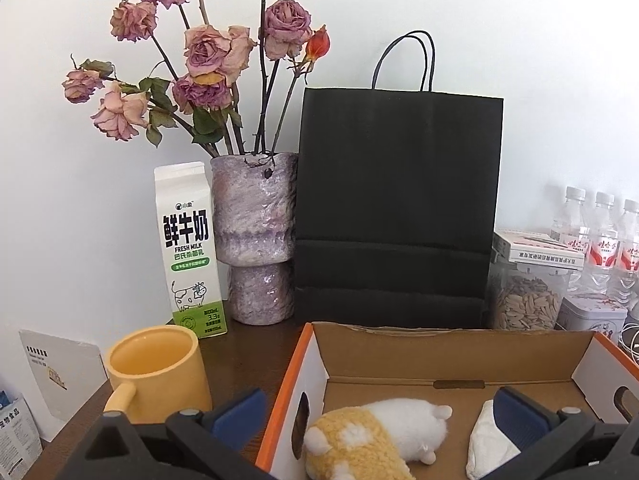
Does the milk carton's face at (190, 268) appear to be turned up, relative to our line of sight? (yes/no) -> No
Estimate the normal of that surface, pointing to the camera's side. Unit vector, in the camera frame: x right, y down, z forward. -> x=0.44, y=0.18, z=-0.88
